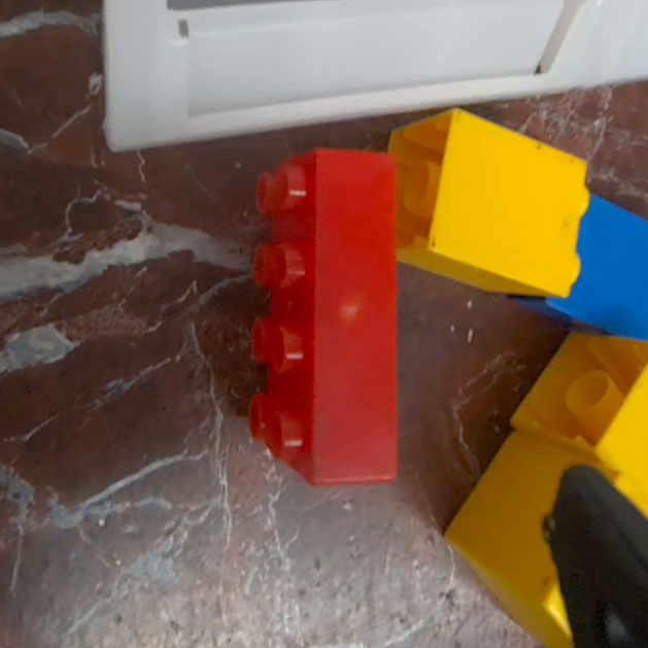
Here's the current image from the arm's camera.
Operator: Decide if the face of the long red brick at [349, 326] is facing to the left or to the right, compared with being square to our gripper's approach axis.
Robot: Right
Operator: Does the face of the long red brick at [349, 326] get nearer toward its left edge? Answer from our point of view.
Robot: Yep
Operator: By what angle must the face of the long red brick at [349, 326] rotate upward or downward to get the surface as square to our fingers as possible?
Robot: Turn it down by 37 deg
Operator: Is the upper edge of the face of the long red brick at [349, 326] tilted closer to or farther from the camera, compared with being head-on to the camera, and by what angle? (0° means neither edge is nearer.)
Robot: Closer by 6 deg
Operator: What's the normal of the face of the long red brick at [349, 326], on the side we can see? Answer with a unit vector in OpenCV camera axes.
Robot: [0.38, 0.09, -0.92]
